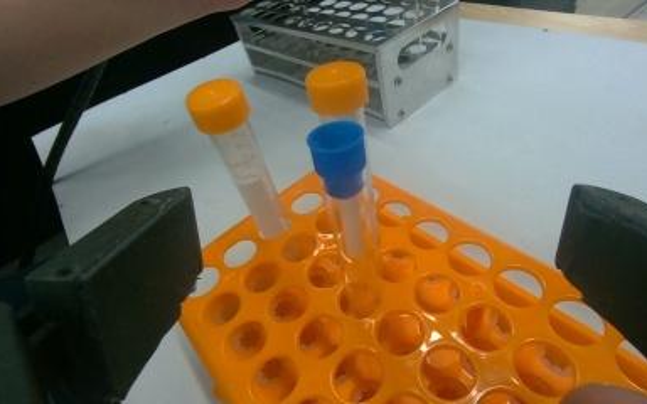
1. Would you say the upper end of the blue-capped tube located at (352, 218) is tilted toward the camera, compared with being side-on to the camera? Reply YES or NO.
YES
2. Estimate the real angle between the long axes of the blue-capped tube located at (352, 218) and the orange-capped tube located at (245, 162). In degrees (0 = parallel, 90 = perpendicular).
6 degrees
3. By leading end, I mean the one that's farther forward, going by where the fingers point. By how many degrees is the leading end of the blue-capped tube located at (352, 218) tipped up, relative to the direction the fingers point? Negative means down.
-63
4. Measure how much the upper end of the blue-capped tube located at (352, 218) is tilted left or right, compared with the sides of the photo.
Left by 10 degrees
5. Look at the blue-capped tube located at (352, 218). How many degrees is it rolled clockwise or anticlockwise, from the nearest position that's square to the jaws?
Anticlockwise by 9 degrees
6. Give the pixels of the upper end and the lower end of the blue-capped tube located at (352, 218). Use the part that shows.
(334, 121) and (370, 316)
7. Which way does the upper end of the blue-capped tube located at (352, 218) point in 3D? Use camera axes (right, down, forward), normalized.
x=-0.18, y=-0.71, z=-0.69
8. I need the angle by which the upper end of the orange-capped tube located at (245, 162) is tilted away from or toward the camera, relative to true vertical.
Toward by 8 degrees
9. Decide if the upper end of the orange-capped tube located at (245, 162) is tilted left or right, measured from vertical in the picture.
Left
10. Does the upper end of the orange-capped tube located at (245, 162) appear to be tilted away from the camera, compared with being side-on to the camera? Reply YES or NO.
NO
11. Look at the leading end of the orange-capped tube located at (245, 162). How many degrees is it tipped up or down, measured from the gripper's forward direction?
Down by 57 degrees
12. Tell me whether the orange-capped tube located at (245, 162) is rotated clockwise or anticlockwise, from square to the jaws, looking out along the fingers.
Anticlockwise
